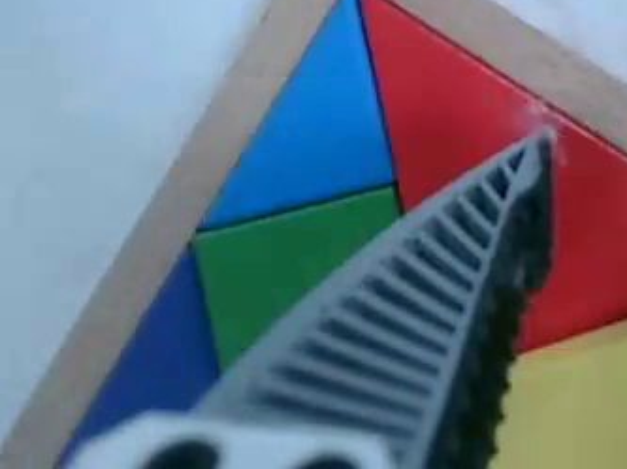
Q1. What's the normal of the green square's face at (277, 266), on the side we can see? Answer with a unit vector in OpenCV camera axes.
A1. x=-0.32, y=0.15, z=-0.93

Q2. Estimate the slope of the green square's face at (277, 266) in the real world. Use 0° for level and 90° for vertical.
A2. 1°.

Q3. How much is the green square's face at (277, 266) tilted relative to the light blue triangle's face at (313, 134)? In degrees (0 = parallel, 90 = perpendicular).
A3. 2°.

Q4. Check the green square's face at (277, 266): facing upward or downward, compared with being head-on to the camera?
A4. Downward.

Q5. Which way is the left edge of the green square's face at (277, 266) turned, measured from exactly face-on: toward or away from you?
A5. Away from me.

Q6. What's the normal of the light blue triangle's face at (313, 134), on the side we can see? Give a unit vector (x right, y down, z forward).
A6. x=-0.34, y=0.14, z=-0.93

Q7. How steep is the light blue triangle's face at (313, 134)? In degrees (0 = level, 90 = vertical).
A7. 1°.

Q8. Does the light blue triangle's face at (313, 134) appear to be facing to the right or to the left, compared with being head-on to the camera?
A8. To the left.

